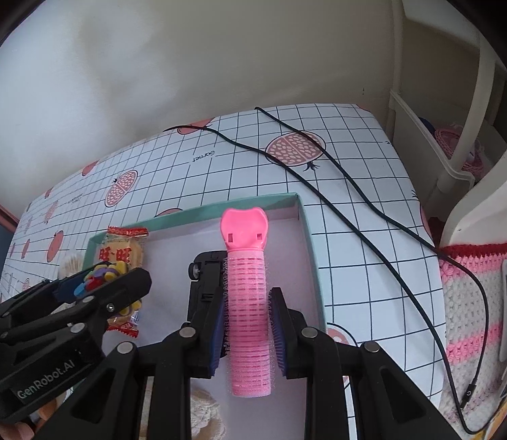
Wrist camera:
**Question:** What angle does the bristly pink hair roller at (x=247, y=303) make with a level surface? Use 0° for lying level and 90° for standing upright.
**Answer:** 15°.

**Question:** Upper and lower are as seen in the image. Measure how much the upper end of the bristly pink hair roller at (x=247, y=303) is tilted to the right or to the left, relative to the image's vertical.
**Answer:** To the left by 2°.

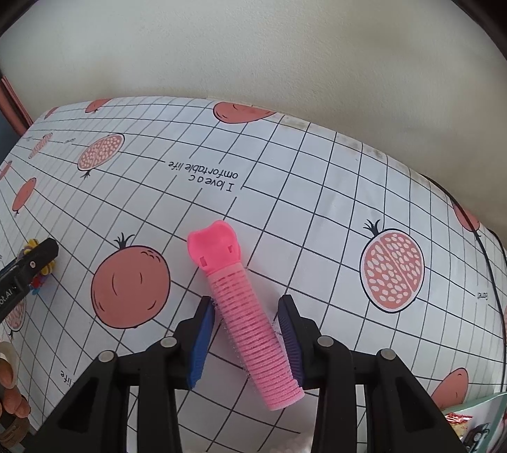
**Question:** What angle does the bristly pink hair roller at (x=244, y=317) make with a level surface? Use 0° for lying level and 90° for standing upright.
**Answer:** 8°.

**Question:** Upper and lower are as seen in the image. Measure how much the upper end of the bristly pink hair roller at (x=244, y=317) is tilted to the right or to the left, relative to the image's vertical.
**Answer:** To the left by 24°.

